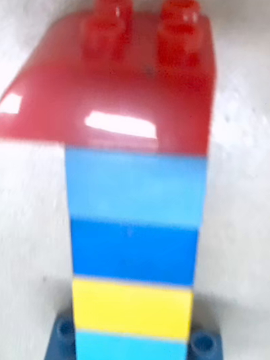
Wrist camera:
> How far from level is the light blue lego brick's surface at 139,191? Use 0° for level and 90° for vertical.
1°
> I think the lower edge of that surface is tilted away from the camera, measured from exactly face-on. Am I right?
Yes
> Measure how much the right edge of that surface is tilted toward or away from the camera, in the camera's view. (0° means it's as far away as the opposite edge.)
6° toward the camera
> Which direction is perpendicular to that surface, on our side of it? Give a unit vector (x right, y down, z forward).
(-0.09, 0.61, -0.79)
